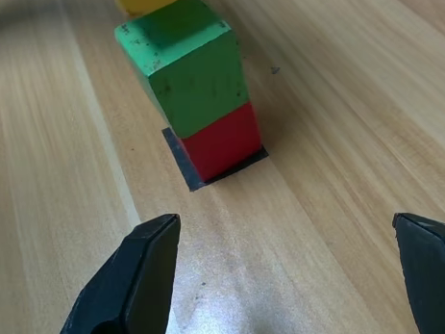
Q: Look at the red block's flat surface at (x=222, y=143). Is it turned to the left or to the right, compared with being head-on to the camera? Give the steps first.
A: Normal (right, down, forward): x=0.44, y=0.64, z=-0.63
Result: to the right
